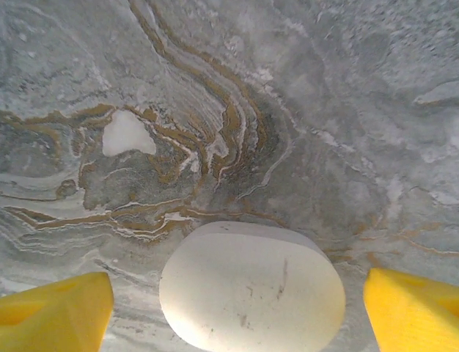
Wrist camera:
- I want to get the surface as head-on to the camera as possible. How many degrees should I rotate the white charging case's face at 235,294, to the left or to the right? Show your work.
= Normal (right, down, forward): [-0.11, -0.04, -0.99]
Result: turn it right by 5°
